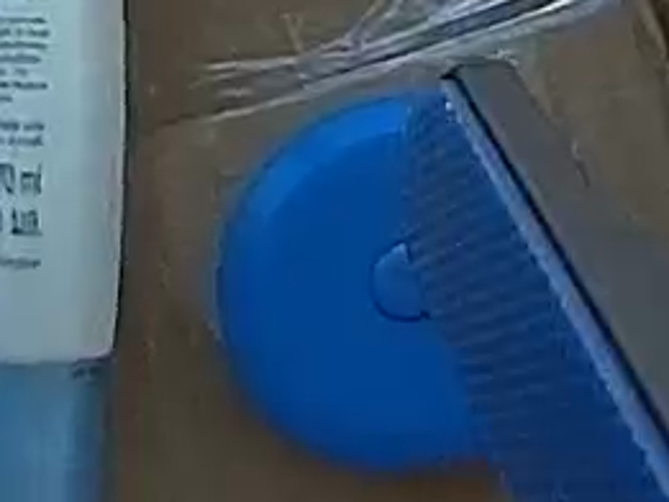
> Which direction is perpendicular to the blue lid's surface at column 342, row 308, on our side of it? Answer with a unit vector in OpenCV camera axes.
(-0.09, -0.02, -1.00)
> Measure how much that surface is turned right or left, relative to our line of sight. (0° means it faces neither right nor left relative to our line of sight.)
5° left
